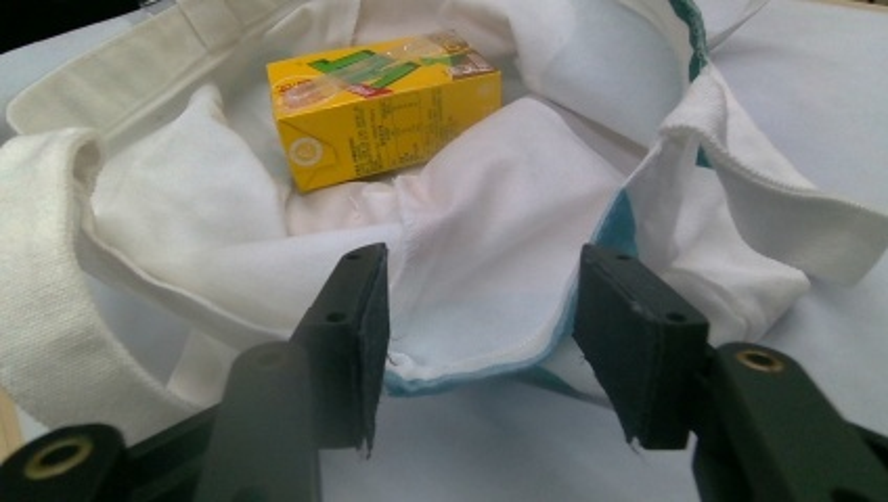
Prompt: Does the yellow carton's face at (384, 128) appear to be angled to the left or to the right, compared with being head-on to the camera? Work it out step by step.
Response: Normal (right, down, forward): [0.32, 0.61, -0.72]
Result: To the right.

